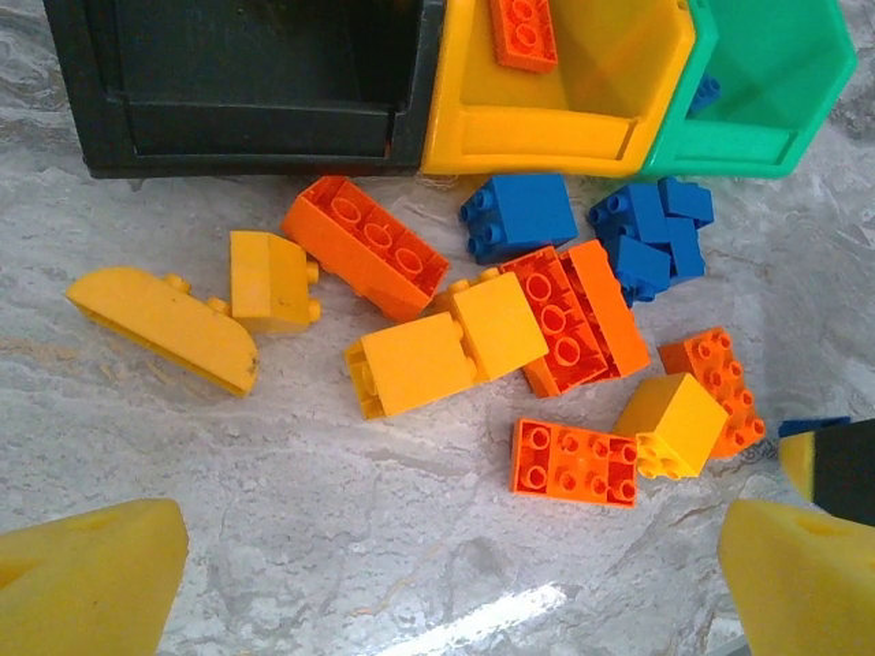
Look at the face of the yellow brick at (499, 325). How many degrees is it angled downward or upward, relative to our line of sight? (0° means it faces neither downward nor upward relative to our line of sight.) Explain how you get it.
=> Normal (right, down, forward): (0.35, -0.19, -0.92)
Result: 13 deg up
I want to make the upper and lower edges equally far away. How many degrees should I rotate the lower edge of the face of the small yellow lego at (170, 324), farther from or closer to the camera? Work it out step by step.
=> Normal (right, down, forward): (0.36, -0.20, -0.91)
Result: Turn it 12 deg farther from the camera
